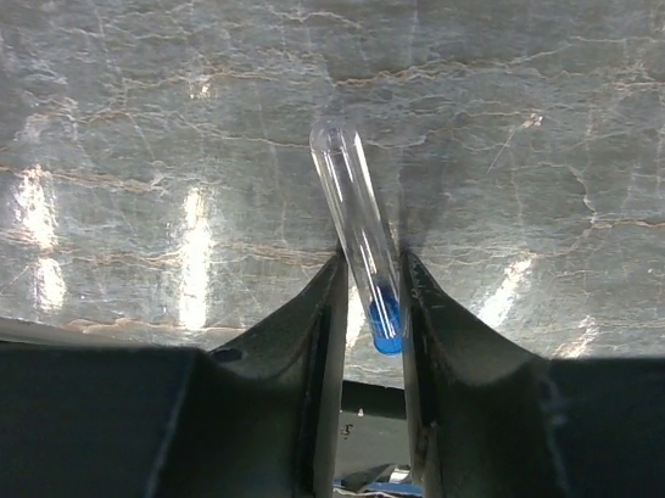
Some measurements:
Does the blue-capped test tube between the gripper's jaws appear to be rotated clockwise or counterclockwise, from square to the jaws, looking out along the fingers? counterclockwise
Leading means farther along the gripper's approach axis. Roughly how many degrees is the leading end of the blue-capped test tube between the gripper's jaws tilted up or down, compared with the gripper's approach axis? up by 75°
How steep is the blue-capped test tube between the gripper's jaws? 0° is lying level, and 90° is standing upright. 2°
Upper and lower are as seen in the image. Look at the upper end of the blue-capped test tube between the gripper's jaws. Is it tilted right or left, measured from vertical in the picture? left
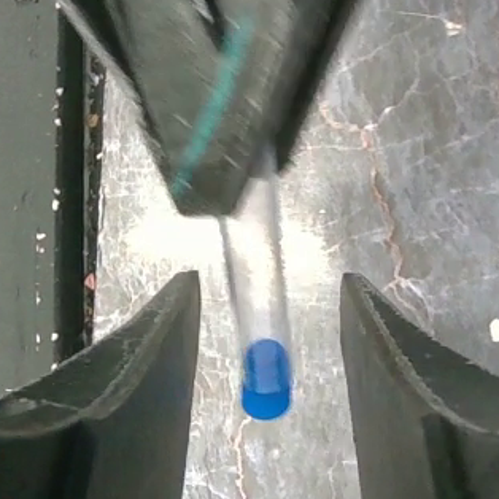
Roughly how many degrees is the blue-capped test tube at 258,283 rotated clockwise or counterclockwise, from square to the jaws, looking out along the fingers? counterclockwise by 2°
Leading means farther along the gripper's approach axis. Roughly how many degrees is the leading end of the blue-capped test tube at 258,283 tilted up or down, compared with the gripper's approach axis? up by 70°
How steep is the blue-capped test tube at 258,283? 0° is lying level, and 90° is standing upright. 24°
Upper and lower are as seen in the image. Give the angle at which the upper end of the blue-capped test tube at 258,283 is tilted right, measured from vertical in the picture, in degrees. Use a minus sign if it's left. -4
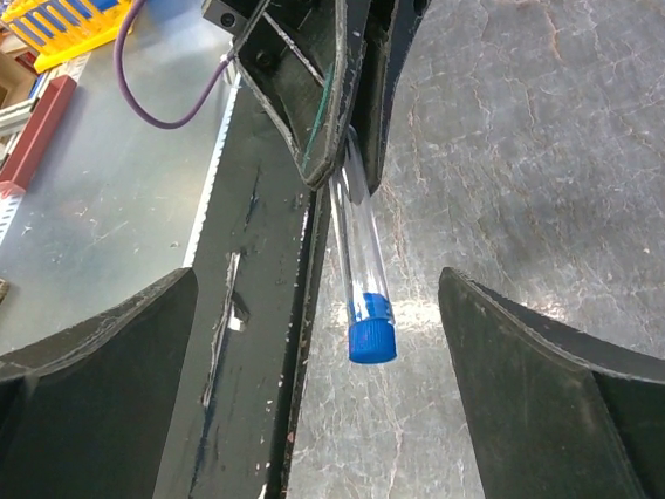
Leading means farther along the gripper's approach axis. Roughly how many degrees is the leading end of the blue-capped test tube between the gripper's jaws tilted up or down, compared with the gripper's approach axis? up by 3°
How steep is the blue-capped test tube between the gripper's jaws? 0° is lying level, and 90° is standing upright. 4°
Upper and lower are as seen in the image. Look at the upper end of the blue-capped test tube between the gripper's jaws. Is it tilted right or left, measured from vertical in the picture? left
